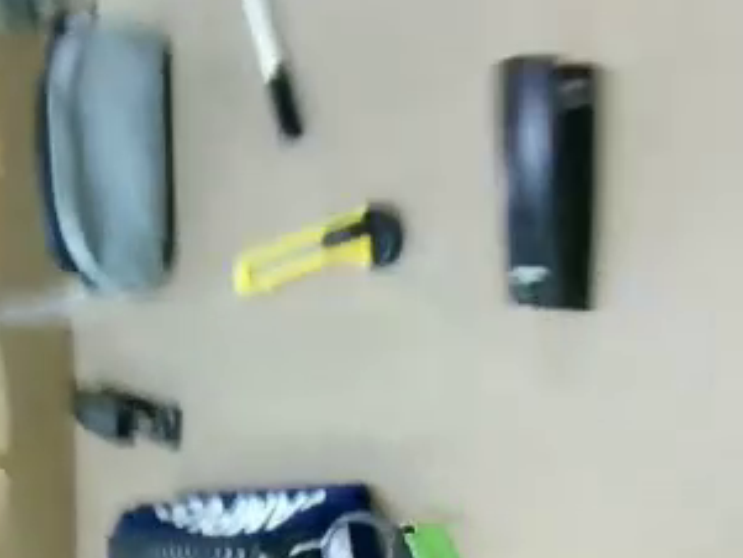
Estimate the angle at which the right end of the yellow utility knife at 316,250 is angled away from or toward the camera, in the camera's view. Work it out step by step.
Ends: right 401,225; left 231,275
Axis, left to right (right, down, forward): (0.68, -0.16, -0.72)
Result: Toward by 50 deg
